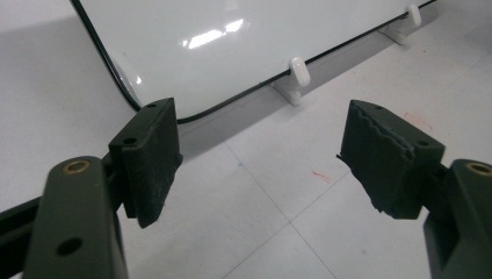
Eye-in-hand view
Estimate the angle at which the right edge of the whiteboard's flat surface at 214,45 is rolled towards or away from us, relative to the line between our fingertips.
29° away from us.
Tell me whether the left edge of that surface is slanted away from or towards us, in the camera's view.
Towards us.
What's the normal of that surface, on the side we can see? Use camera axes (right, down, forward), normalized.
(0.48, 0.05, -0.87)
